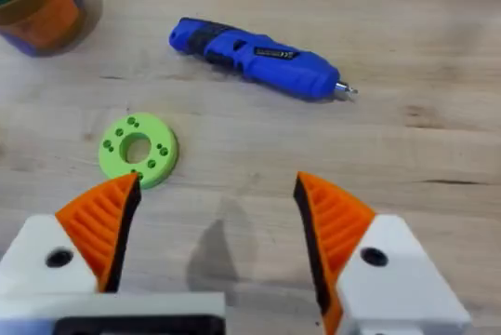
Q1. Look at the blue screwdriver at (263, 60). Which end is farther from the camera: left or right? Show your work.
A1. Ends: left (172, 26); right (356, 94)
Axis, right to left (right, down, forward): [-0.89, -0.43, 0.17]
Result: the left end

